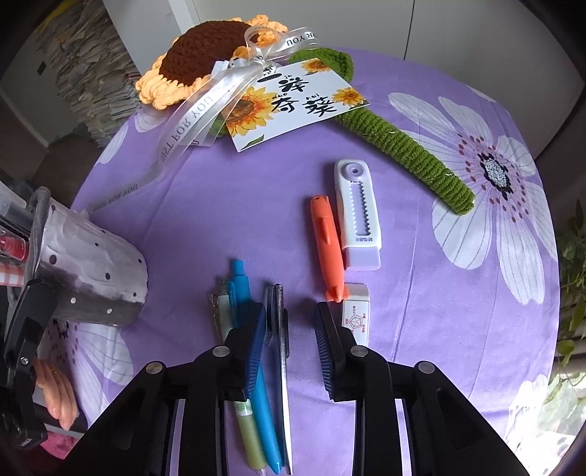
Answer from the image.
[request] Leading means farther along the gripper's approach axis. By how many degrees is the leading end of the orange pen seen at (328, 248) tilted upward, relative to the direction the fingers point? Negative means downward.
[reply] 57
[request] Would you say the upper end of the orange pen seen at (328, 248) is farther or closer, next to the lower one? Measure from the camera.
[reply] Farther
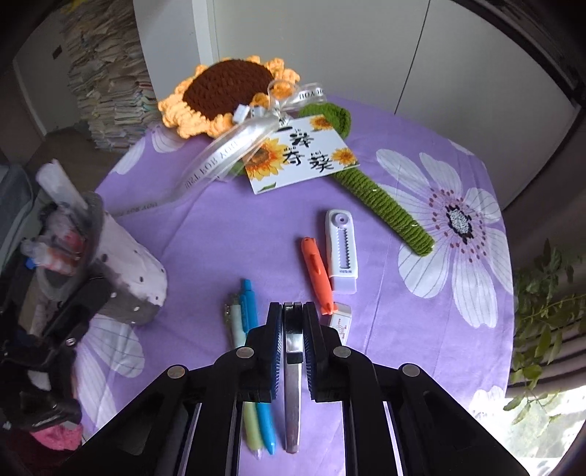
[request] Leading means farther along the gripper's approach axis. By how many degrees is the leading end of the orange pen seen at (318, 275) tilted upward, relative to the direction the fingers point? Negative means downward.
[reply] 49
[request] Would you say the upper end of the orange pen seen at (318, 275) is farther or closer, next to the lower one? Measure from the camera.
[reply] Farther
